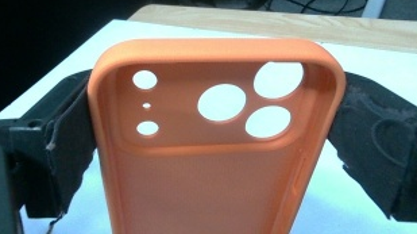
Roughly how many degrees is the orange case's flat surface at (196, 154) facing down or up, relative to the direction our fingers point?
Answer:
Down by 6°
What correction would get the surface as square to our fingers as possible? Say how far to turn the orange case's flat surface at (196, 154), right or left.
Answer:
Turn it left by 1°
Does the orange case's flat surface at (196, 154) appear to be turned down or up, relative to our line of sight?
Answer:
Down
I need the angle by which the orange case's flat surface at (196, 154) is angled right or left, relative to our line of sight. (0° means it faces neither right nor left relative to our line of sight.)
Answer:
Right by 5°
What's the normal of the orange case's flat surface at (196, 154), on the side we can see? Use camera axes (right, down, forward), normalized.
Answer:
x=0.10, y=0.54, z=-0.83
